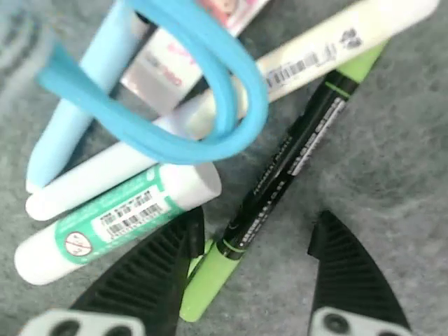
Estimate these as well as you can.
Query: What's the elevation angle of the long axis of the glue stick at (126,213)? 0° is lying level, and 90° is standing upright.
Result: 0 deg
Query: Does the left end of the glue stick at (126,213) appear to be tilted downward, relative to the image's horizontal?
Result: Yes
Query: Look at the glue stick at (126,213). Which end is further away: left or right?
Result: Left
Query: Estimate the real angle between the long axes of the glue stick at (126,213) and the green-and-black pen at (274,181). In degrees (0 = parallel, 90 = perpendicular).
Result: 31 deg
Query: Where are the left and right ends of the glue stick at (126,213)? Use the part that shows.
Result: (17,270) and (214,167)
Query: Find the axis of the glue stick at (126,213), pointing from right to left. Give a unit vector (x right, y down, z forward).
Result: x=-0.85, y=0.44, z=0.28
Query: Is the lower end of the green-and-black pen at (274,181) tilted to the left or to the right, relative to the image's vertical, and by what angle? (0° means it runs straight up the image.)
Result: Left by 33 deg
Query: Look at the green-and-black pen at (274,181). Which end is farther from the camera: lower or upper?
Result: Lower
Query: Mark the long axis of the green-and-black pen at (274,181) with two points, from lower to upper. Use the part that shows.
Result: (183,319) and (370,36)
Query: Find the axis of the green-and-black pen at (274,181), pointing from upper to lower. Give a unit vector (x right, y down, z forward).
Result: x=-0.46, y=0.81, z=0.37
